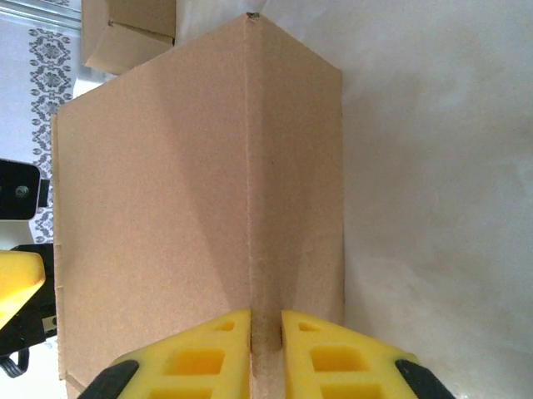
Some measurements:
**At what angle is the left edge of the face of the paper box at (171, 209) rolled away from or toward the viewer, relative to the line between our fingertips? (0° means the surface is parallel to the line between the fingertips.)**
away from the viewer by 39 deg

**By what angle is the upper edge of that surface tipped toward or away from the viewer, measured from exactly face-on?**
toward the viewer by 5 deg

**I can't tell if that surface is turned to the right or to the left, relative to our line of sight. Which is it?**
to the left

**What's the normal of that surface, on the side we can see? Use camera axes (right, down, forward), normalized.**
[-0.62, 0.03, -0.78]

